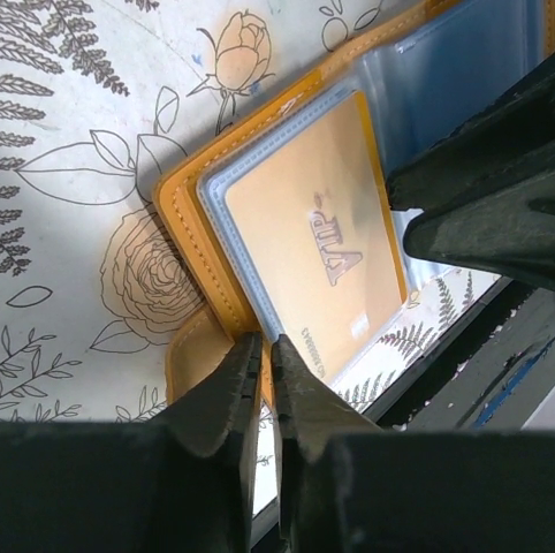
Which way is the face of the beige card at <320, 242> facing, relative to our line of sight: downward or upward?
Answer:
down
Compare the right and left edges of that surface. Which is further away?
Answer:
right
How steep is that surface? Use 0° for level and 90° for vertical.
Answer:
4 deg
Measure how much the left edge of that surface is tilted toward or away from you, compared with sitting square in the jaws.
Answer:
41 deg toward
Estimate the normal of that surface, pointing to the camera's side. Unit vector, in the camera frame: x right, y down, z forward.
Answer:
[0.67, 0.28, -0.69]
